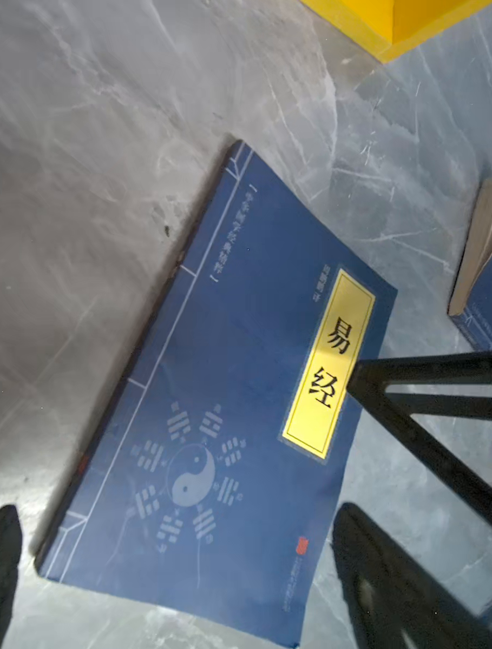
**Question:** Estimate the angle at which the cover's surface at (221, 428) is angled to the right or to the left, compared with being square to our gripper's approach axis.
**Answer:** 29 deg to the right

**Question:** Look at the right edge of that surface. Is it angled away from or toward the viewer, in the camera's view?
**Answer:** Away from the viewer

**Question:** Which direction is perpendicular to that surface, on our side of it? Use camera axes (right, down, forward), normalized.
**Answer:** x=0.60, y=-0.01, z=-0.80

